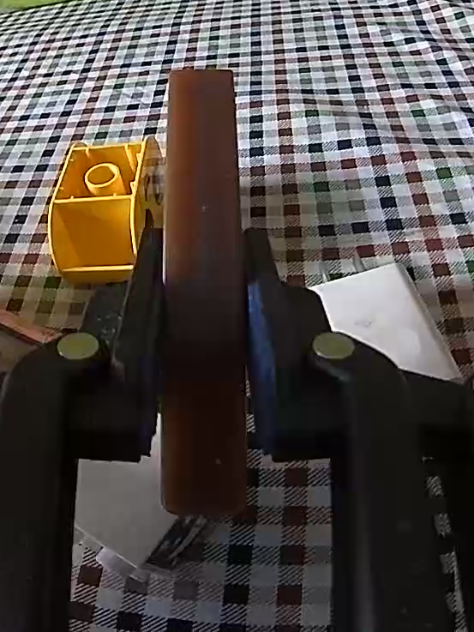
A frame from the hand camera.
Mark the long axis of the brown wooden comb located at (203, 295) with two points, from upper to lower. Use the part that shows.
(198, 67) and (208, 519)
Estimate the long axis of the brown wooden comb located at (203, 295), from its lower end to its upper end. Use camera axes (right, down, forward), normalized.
(-0.04, -0.99, 0.11)
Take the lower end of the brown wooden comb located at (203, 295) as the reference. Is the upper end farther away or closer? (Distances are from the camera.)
Farther away
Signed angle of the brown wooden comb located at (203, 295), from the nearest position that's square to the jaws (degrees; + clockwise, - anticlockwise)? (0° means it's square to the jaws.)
-2
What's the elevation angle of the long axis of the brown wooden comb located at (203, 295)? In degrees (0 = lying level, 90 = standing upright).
26 deg
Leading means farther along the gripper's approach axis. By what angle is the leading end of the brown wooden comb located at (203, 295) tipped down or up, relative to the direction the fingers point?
46 deg up
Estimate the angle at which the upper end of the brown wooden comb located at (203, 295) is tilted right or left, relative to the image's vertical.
1 deg left
